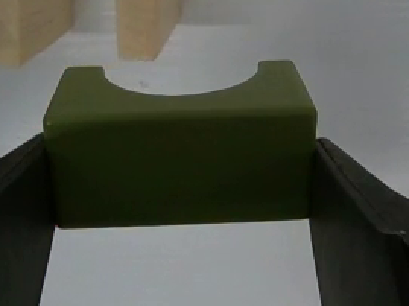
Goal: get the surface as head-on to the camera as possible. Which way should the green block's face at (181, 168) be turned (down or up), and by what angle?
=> turn it 31 degrees up
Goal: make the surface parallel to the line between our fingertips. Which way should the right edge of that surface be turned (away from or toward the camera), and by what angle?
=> turn it 2 degrees toward the camera
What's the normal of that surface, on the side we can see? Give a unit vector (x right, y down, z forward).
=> (0.03, 0.50, -0.87)
